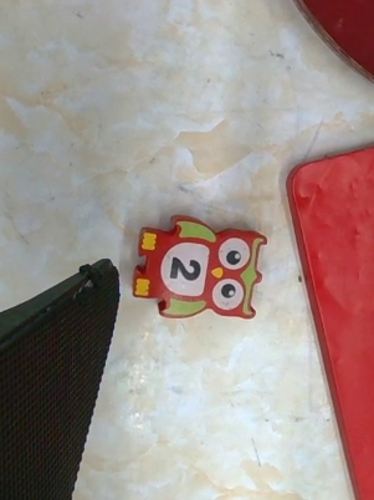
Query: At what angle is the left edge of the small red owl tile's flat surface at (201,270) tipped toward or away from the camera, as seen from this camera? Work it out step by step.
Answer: Normal (right, down, forward): [0.09, 0.15, -0.98]
Result: 7° toward the camera
